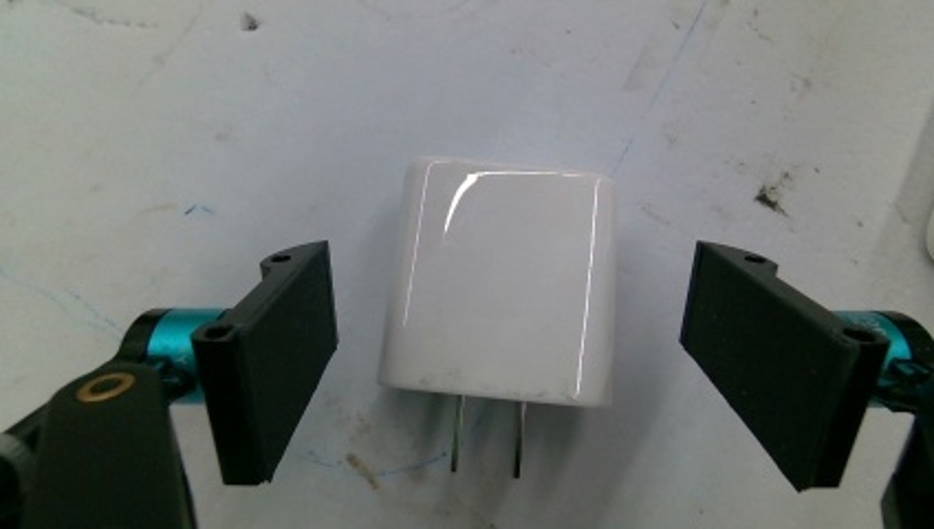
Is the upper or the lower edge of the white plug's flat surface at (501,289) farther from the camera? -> The upper edge
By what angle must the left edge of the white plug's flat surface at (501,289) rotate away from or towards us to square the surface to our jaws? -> Turn it away from us by 1 deg
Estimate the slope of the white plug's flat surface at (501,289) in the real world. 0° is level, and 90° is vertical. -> 2 deg
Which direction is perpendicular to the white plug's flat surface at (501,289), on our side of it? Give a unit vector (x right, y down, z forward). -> x=0.02, y=-0.23, z=-0.97
